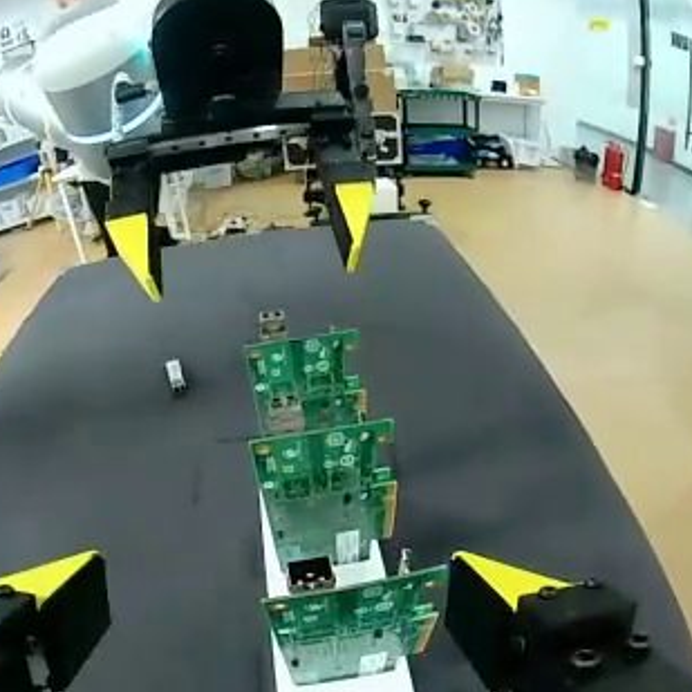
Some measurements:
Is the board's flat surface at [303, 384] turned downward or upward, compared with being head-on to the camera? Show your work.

Normal (right, down, forward): x=0.21, y=0.51, z=-0.83
Result: downward

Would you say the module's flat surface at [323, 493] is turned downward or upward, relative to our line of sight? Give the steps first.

Normal (right, down, forward): x=0.21, y=0.55, z=-0.81
Result: downward

